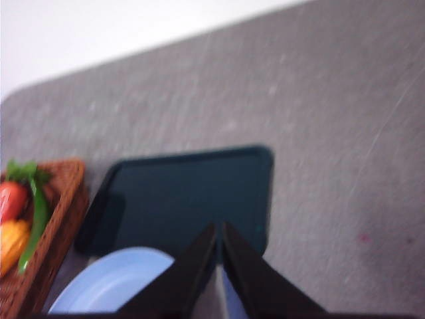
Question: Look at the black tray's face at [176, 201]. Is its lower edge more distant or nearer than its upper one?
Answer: Nearer

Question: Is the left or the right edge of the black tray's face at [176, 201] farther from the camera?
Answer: The left edge

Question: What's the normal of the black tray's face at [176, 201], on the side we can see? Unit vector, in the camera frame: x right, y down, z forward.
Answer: [-0.38, -0.60, -0.70]

